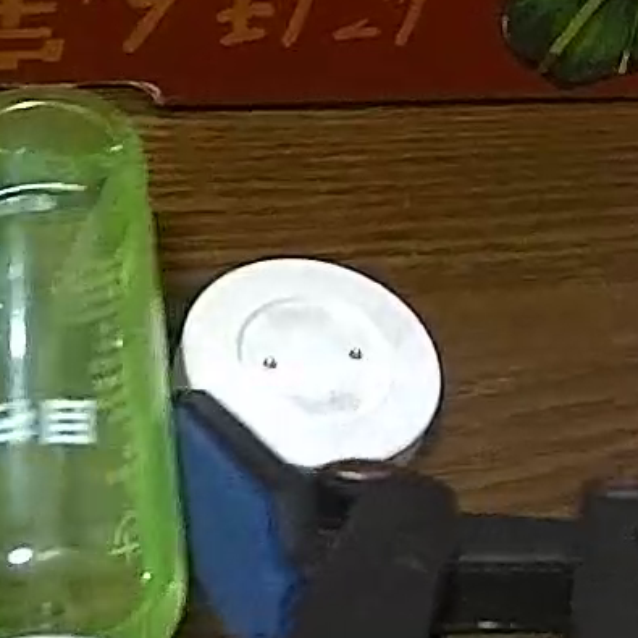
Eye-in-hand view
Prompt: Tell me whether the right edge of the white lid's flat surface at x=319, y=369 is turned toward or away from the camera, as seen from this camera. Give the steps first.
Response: Normal (right, down, forward): [0.25, -0.64, -0.73]
Result: away from the camera

